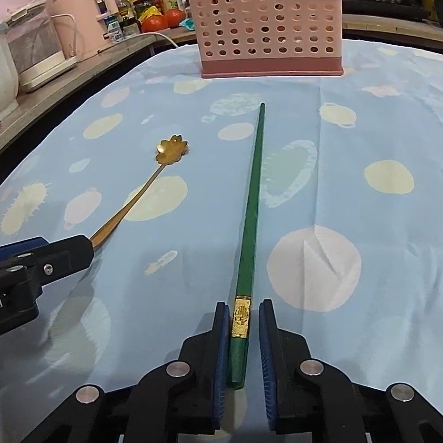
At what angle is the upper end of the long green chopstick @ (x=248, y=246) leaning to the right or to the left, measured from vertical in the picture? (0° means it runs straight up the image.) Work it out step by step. Ends: upper (x=262, y=103); lower (x=233, y=388)
Result: Right by 6°.
